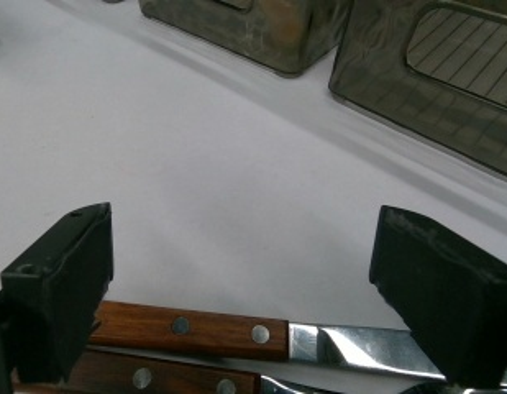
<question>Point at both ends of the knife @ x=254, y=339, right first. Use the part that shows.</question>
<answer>x=441, y=358 and x=92, y=322</answer>
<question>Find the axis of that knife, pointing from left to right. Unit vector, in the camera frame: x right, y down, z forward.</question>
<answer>(0.99, 0.08, 0.08)</answer>
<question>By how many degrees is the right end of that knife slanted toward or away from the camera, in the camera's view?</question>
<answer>Away by 8°</answer>
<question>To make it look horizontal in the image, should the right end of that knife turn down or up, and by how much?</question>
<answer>Turn it up by 6°</answer>
